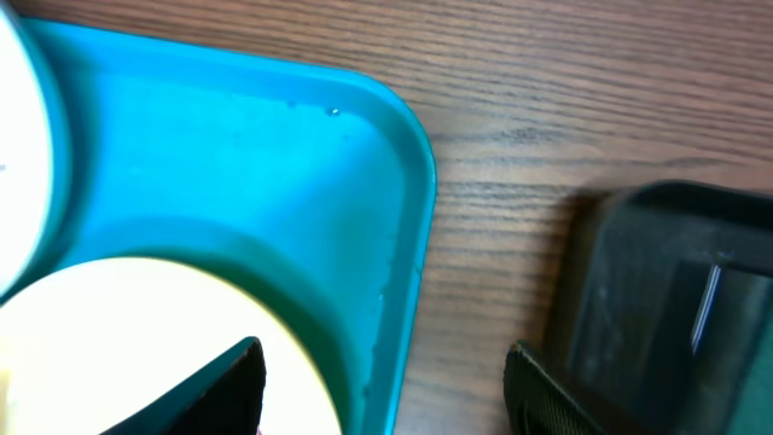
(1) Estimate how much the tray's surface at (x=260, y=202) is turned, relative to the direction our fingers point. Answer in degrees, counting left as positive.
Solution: 4
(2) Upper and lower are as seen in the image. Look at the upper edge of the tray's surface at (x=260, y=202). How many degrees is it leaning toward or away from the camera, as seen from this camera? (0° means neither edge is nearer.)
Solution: 3 degrees toward the camera
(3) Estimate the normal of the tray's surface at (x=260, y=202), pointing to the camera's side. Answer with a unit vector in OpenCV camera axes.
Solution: x=-0.06, y=0.08, z=-1.00
